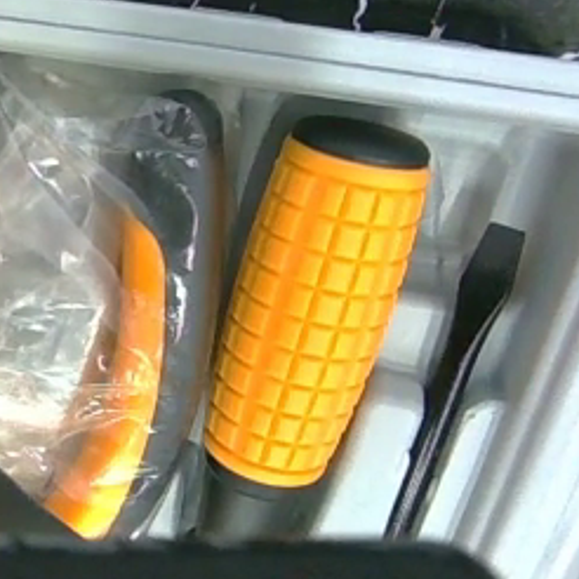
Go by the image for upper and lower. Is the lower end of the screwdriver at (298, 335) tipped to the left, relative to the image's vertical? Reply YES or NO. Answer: YES
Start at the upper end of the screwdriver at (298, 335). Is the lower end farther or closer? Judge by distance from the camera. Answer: farther
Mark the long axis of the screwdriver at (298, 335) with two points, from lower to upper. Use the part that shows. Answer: (231, 546) and (364, 120)
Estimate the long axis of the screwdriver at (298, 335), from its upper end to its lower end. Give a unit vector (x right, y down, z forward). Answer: (-0.26, 0.90, 0.35)
